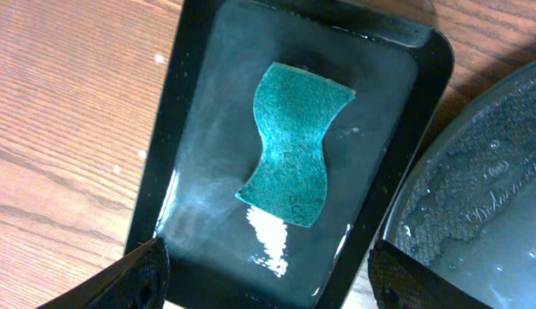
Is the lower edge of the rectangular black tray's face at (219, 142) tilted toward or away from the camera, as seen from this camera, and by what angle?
away by 9°

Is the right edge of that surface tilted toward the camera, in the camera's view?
yep

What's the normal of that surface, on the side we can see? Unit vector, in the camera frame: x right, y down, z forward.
(-0.16, 0.18, -0.97)

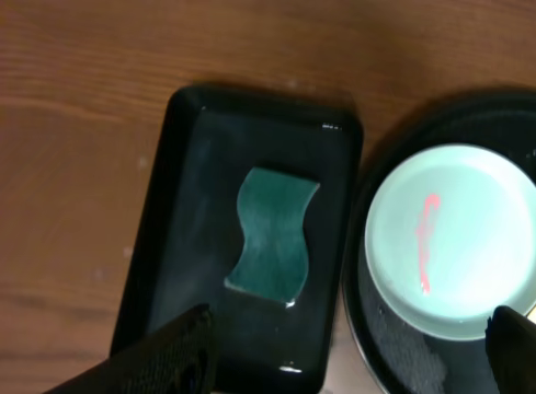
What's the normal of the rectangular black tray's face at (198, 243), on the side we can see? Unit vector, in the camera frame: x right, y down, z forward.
(-0.20, -0.13, -0.97)

